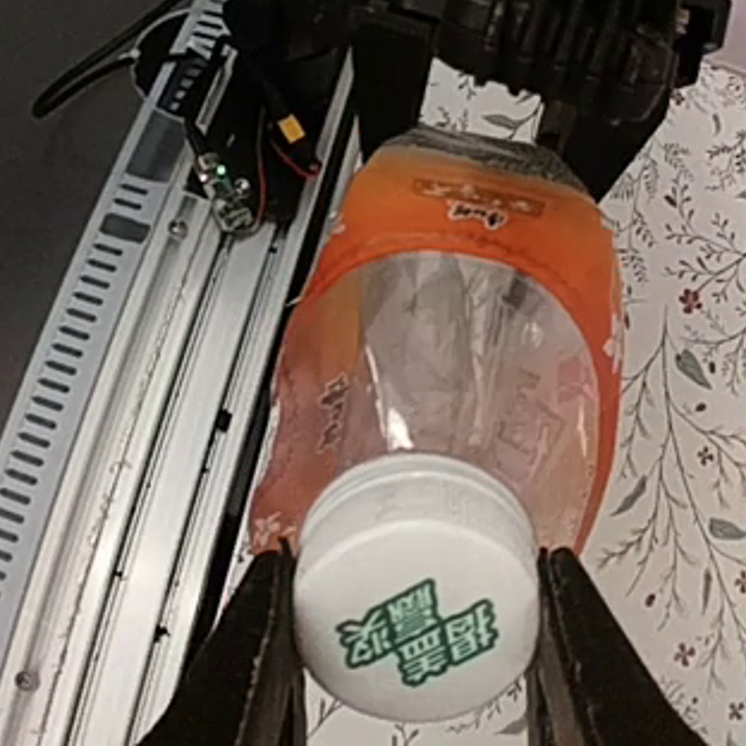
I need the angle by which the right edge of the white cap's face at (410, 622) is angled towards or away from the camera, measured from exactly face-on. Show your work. Normal (right, down, forward): [-0.05, 0.29, -0.96]
Result: 0°
